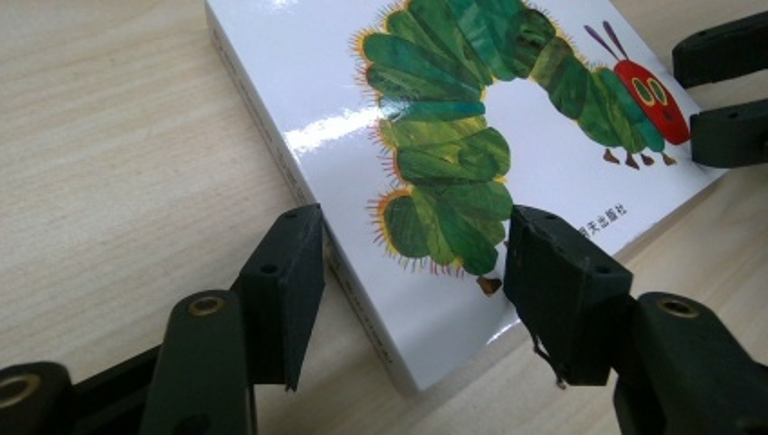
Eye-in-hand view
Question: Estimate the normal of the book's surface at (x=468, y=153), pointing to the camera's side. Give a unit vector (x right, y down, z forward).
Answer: x=0.28, y=-0.33, z=-0.90

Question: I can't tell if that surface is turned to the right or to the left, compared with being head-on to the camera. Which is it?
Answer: right

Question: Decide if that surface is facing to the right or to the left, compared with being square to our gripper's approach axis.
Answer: right

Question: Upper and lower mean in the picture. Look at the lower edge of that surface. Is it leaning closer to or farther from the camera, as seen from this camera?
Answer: closer

